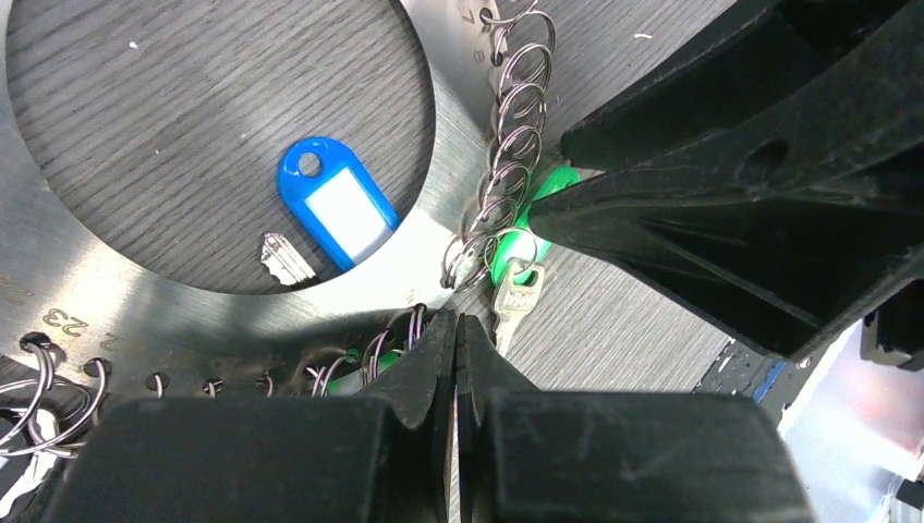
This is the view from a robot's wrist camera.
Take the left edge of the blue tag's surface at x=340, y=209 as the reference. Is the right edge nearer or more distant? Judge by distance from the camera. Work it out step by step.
Normal (right, down, forward): x=0.52, y=0.18, z=-0.83
Result: more distant
